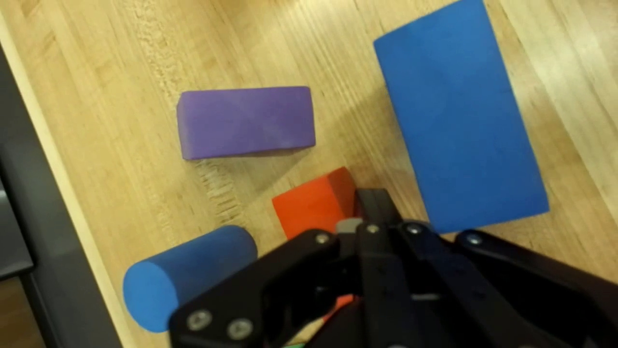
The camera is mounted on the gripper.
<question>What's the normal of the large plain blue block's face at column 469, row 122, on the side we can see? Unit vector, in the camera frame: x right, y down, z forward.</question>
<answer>(-0.39, 0.16, -0.91)</answer>
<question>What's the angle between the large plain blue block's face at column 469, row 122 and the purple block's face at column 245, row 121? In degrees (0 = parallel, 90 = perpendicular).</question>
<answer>45°.</answer>
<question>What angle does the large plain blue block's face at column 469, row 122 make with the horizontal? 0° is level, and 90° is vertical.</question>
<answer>3°.</answer>
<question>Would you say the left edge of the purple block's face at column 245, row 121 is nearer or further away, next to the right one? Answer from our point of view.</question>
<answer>Nearer.</answer>
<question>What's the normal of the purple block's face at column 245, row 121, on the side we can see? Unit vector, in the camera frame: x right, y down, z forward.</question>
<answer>(0.35, -0.01, -0.94)</answer>
